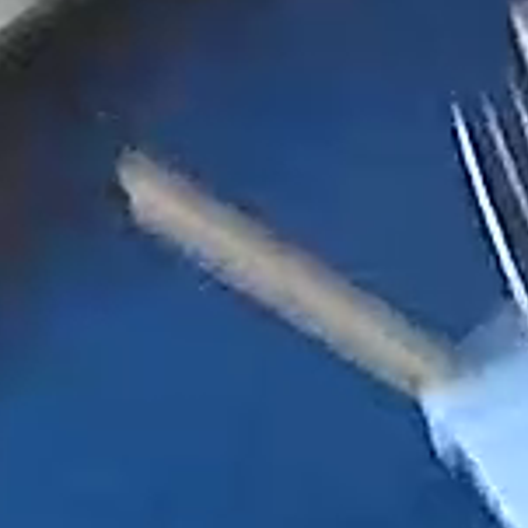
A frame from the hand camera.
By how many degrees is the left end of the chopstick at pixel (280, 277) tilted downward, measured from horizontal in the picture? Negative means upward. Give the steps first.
Ends: left (114, 172); right (447, 382)
Result: -32

